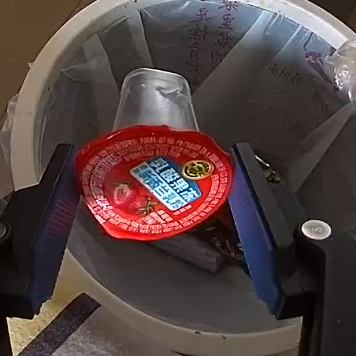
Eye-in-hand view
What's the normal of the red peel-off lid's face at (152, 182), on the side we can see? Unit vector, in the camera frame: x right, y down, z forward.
x=0.08, y=0.65, z=-0.76
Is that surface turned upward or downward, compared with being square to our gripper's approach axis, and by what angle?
7 degrees down
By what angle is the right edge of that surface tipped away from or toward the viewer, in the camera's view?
2 degrees away
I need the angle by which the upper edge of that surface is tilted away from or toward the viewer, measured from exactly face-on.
41 degrees toward
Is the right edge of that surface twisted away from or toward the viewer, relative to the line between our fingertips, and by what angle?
1 degree away
